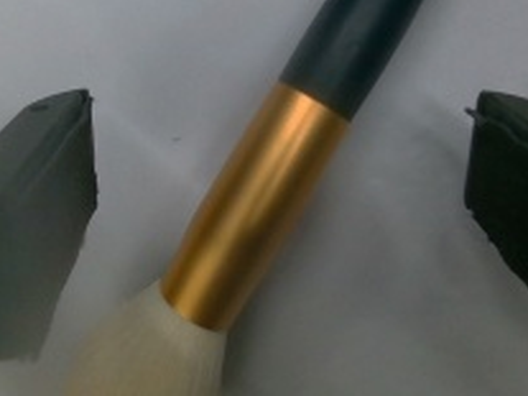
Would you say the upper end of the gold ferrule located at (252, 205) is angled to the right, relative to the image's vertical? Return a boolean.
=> True
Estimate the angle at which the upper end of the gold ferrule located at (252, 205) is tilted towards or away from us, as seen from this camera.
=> 6° towards
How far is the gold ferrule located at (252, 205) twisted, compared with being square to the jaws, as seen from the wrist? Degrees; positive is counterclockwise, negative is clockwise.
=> -32
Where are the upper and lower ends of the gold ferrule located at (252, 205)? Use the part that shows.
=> (313, 98) and (186, 319)
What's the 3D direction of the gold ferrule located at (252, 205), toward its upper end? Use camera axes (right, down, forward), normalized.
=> [0.51, -0.86, -0.08]
